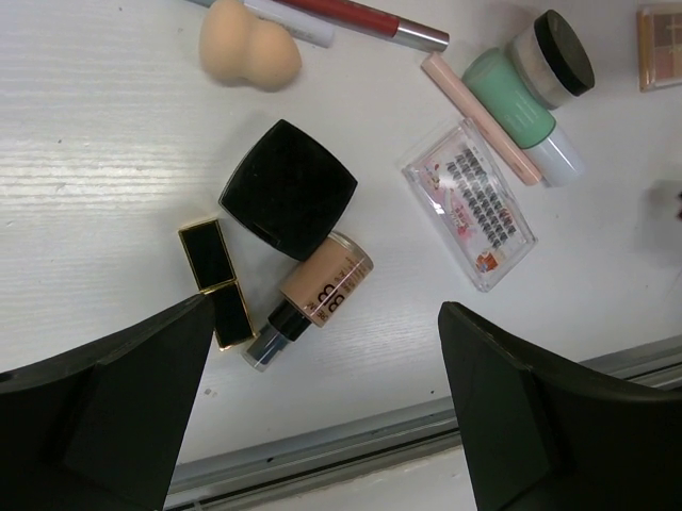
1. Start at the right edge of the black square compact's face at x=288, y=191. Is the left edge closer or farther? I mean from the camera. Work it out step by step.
Normal (right, down, forward): [0.35, 0.12, -0.93]
Result: closer
